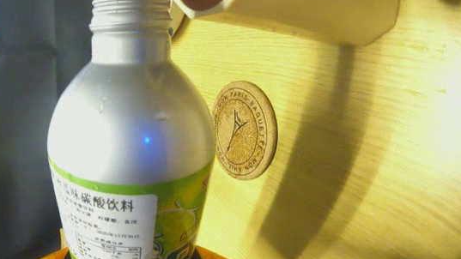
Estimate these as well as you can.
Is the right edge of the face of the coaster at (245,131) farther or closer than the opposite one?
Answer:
Closer.
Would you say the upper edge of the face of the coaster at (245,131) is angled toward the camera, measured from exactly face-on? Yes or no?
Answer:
Yes.
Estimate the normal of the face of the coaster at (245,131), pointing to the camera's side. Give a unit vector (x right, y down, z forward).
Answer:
(-0.82, 0.10, -0.56)
